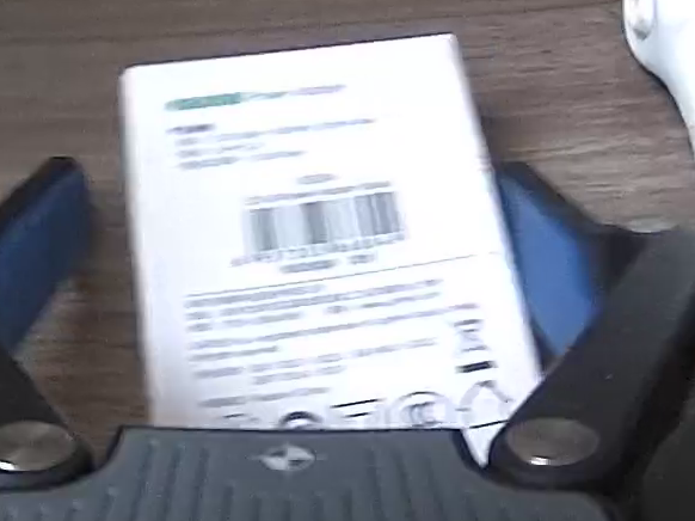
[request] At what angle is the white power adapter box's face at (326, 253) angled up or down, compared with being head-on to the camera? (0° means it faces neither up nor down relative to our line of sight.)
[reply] 17 degrees up
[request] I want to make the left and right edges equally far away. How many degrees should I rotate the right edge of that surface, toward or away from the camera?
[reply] turn it 3 degrees toward the camera
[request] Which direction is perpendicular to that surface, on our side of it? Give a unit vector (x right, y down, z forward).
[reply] [0.07, -0.29, -0.96]
